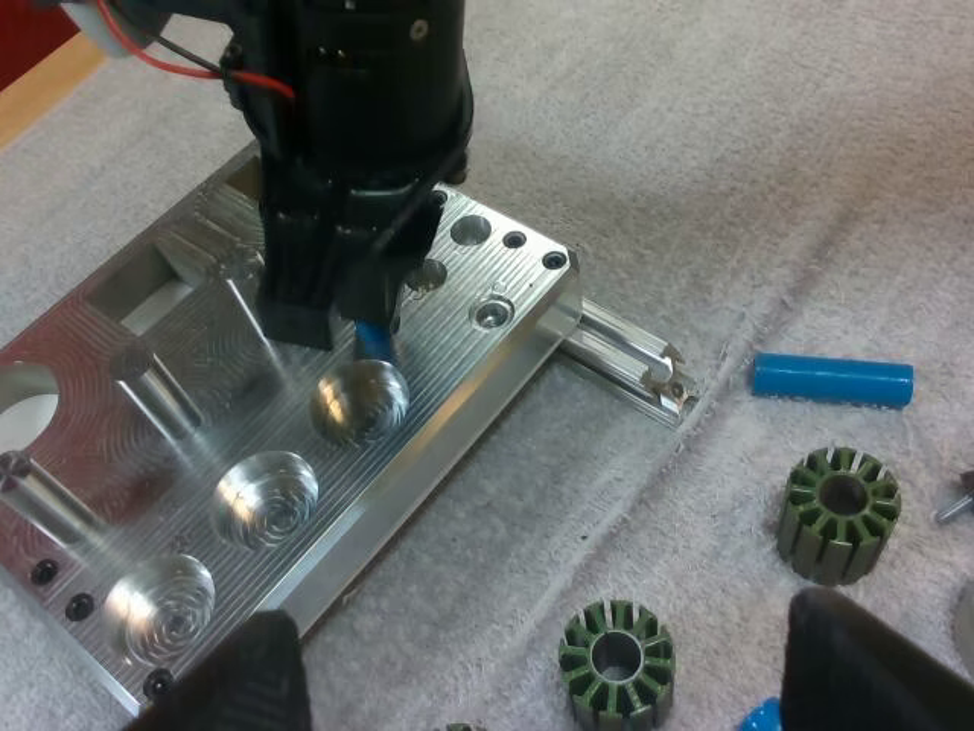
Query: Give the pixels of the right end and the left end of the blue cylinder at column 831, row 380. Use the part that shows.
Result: column 913, row 388 and column 754, row 371
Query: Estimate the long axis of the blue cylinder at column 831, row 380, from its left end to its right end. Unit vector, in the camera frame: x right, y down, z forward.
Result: [0.96, 0.11, -0.26]
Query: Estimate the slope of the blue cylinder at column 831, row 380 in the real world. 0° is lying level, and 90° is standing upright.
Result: 1°
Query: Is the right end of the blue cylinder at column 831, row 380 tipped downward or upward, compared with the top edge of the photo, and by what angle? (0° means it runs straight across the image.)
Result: 6° downward
